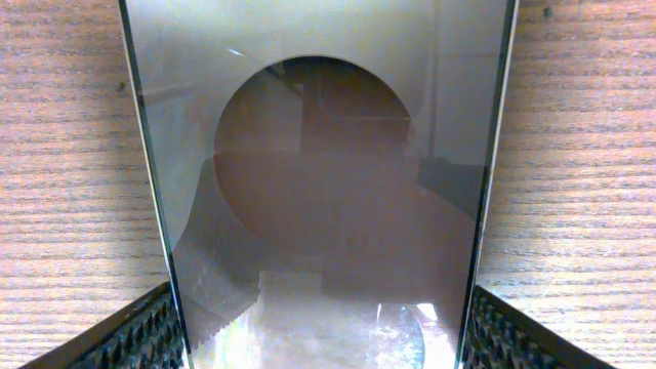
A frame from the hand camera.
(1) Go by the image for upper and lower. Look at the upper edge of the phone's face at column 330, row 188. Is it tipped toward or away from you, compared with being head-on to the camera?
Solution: toward me
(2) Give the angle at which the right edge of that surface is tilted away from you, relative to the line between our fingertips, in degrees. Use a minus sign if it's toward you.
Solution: -1
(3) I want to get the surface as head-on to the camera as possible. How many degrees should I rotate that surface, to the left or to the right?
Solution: turn it to the right by 1 degree
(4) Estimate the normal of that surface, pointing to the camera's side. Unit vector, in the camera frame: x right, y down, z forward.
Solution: (-0.02, 0.32, -0.95)
